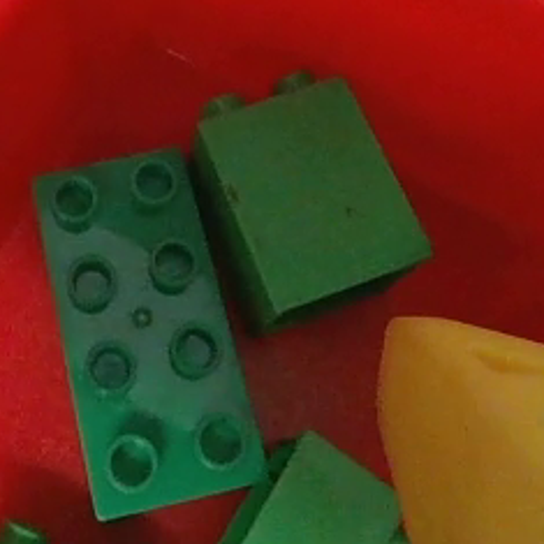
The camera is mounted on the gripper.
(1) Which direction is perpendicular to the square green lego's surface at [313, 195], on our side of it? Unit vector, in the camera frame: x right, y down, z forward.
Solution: (0.16, -0.19, -0.97)
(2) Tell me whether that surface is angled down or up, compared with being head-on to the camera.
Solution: Up
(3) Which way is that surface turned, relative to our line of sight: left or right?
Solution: Right
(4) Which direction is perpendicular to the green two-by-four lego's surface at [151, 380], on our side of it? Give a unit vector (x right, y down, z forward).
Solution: (0.15, -0.17, -0.97)
